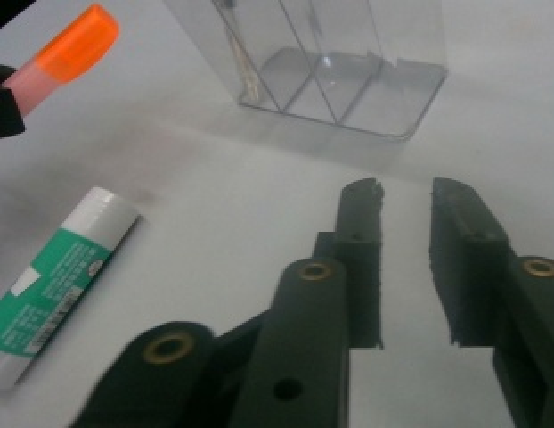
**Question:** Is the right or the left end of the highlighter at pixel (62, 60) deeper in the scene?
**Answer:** the left end

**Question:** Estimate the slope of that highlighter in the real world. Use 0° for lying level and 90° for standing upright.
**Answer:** 11 degrees

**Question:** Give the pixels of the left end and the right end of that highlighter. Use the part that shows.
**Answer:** (7, 107) and (112, 17)

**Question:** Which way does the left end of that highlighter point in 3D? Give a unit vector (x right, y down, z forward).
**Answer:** (-0.75, 0.61, 0.27)

